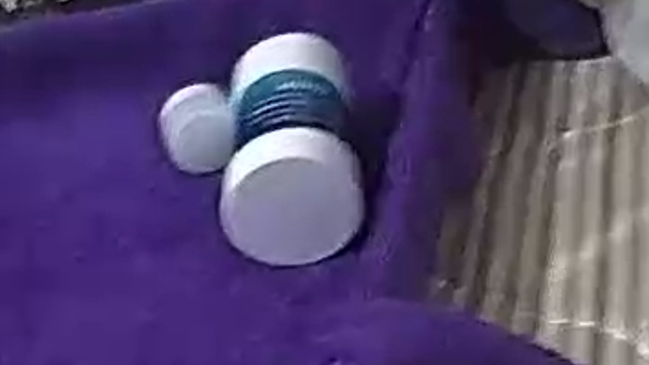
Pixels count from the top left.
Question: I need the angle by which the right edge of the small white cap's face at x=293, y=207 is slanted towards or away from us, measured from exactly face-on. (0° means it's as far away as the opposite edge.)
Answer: Towards us by 1 deg

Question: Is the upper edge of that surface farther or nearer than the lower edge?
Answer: Nearer

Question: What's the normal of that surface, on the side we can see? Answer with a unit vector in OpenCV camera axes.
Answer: (0.01, 0.49, -0.87)

